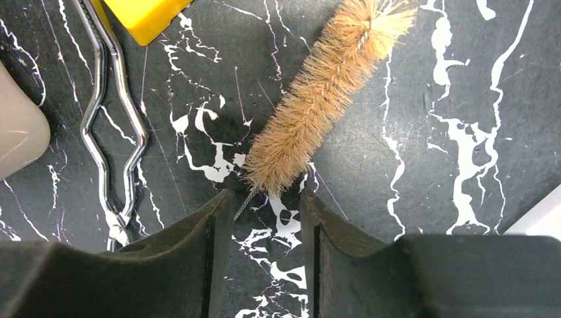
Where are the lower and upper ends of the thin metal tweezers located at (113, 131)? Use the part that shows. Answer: (122, 249) and (105, 1)
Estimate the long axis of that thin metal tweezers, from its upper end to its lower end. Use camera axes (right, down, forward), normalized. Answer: x=-0.14, y=0.93, z=0.35
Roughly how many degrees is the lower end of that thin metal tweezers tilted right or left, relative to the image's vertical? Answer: 4° right
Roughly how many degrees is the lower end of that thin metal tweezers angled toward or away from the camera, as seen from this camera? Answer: 20° away from the camera
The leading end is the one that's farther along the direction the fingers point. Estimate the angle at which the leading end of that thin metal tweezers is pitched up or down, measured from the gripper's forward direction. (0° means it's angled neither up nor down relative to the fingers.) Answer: 62° up
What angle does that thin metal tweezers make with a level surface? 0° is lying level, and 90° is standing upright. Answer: 0°
